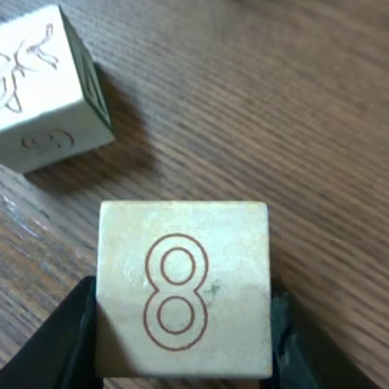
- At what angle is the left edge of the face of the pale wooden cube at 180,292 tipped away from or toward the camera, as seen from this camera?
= 3° away.
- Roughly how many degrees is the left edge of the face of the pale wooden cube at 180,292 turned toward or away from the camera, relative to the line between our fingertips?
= 2° away.
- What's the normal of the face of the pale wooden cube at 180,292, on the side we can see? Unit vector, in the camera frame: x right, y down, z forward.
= x=-0.02, y=-0.12, z=-0.99
